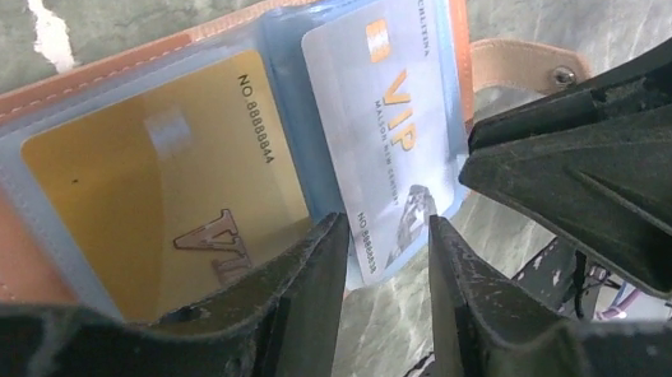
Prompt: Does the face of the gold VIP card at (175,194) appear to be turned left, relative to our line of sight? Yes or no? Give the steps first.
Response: Normal (right, down, forward): [0.62, 0.28, -0.74]
Result: No.

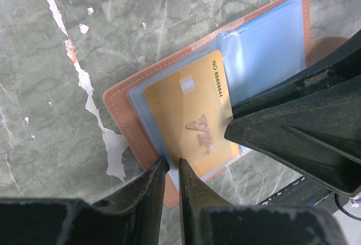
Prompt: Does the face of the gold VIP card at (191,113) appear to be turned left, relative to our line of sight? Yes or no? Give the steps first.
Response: Normal (right, down, forward): [0.39, 0.36, -0.85]
Result: No.

